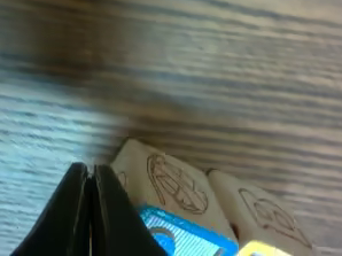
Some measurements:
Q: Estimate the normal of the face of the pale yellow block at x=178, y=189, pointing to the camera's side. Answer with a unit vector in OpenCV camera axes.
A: [0.49, -0.78, -0.38]
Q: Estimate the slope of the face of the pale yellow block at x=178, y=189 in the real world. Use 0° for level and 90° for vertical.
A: 88°
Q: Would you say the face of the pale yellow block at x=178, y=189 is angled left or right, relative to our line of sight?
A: right
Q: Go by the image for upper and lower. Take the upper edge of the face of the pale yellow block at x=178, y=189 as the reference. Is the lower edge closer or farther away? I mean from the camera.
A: closer
